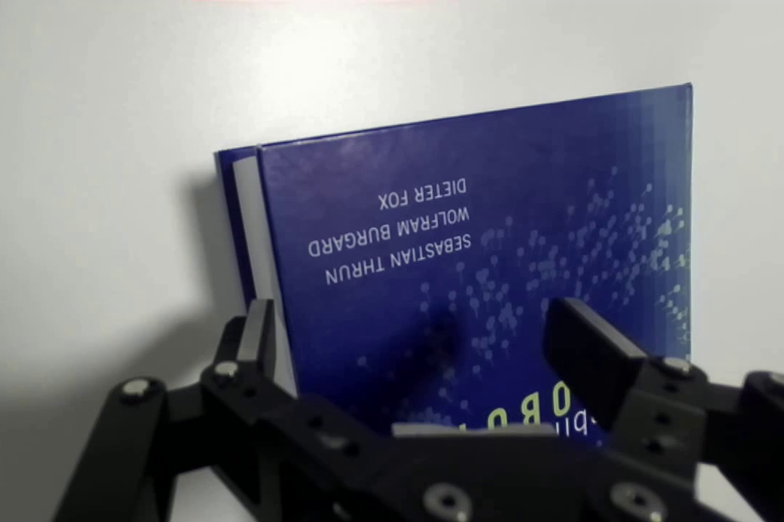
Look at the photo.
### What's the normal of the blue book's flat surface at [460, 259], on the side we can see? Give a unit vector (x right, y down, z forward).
(0.55, 0.12, -0.83)

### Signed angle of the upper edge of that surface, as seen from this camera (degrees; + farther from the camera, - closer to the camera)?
-9

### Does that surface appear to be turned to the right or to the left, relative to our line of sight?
Right

